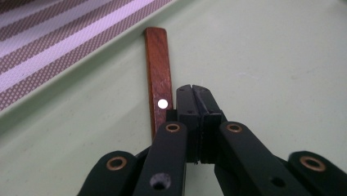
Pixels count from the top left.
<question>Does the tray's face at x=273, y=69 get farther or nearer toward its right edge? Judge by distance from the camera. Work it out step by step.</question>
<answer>Normal (right, down, forward): [0.19, -0.42, -0.89]
Result: farther</answer>
